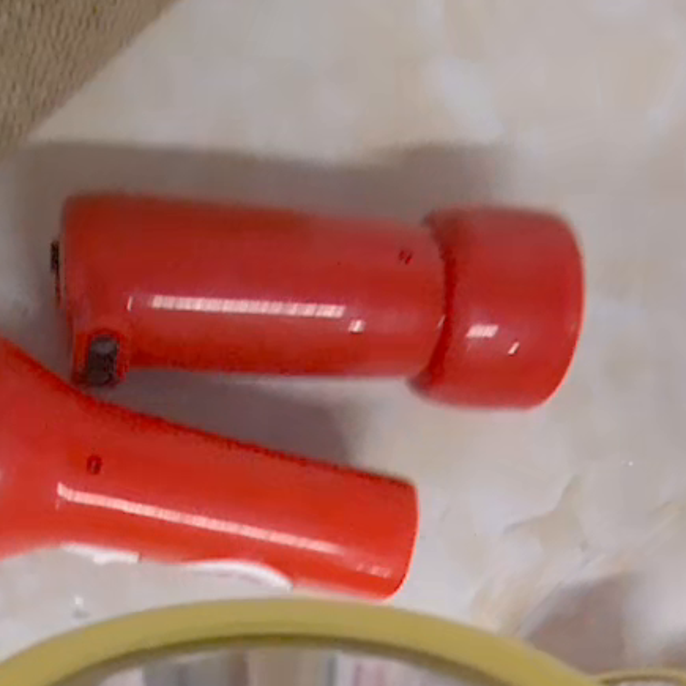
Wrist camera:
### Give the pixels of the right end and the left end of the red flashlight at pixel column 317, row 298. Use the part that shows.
column 581, row 316 and column 57, row 279

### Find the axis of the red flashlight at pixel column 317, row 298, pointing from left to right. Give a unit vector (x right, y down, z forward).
x=0.95, y=0.06, z=0.30

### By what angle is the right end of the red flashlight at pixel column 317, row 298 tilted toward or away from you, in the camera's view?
17° away from me

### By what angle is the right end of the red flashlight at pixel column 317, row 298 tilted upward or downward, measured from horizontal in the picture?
4° downward

